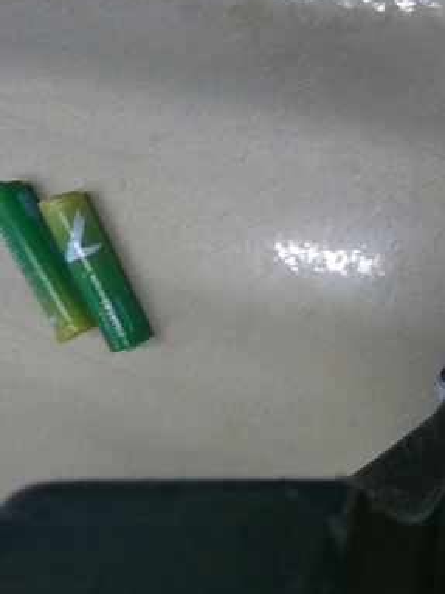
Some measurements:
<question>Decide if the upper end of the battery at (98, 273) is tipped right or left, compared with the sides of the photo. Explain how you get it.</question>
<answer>Ends: upper (58, 195); lower (135, 346)
Result: left</answer>
